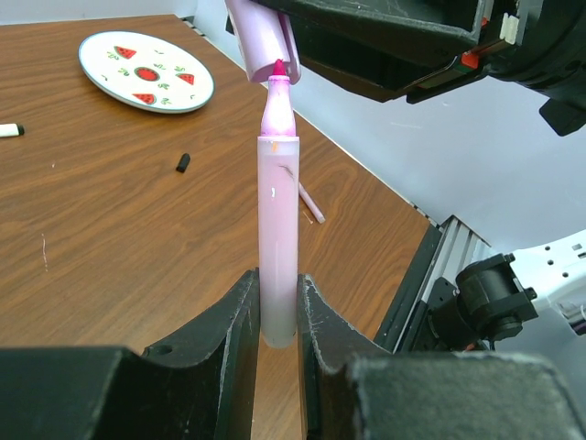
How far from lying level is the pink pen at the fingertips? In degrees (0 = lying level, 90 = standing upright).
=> 46 degrees
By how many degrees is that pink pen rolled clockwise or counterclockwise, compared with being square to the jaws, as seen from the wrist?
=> 0 degrees
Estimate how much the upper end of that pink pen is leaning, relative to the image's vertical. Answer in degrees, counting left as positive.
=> 0
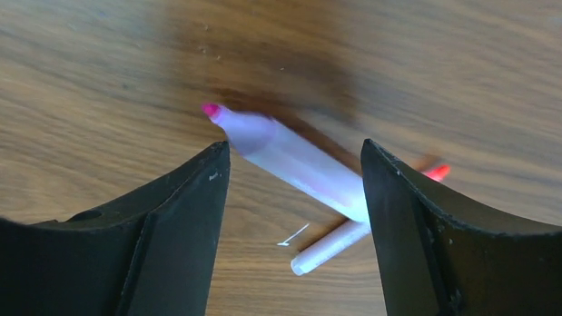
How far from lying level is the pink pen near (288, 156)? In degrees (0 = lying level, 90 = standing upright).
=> 2 degrees
